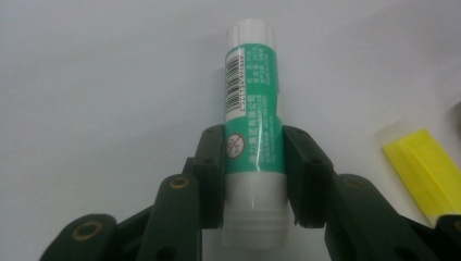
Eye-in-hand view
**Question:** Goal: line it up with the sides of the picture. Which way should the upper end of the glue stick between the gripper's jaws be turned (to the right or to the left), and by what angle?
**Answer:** turn it 2 degrees right

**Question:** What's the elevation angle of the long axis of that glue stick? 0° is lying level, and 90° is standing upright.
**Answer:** 5 degrees

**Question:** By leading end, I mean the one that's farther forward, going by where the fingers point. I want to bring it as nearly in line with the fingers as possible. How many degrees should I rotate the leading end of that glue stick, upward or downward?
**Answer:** turn it 60 degrees down

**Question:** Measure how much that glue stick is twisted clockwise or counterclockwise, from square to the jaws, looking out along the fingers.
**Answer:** 0 degrees

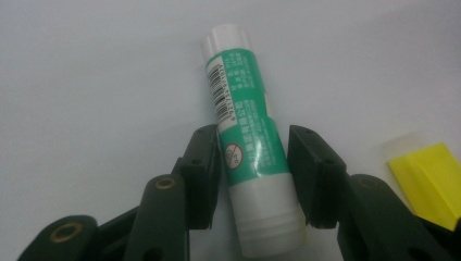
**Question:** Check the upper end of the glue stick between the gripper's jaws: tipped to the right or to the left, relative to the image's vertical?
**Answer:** left

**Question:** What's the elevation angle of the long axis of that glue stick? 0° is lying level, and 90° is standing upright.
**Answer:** 3 degrees

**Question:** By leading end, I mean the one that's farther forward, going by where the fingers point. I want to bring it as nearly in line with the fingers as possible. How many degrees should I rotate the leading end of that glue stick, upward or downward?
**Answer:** turn it 56 degrees down

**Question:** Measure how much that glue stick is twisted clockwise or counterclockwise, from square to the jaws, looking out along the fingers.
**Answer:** 14 degrees CCW

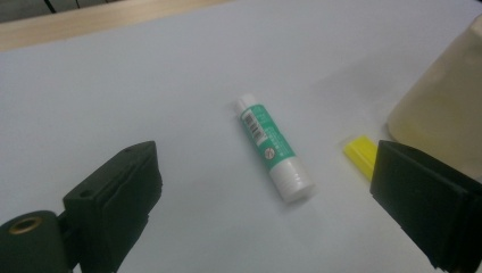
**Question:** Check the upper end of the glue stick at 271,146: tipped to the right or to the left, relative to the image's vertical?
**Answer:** left

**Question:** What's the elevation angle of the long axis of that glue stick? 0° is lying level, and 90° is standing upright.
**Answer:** 1 degree

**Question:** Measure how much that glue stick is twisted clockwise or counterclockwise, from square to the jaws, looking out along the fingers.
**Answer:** 34 degrees CCW

